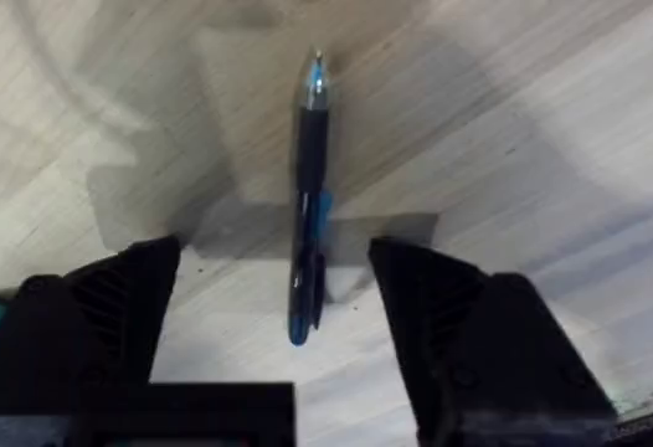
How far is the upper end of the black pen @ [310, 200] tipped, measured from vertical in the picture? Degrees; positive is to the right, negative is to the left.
2
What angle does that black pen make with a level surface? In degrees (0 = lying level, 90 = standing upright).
0°
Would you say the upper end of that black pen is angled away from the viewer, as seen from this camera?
no
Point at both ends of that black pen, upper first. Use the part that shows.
[315, 51] and [306, 345]
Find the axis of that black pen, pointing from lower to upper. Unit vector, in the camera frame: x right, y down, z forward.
(0.05, -0.80, -0.60)
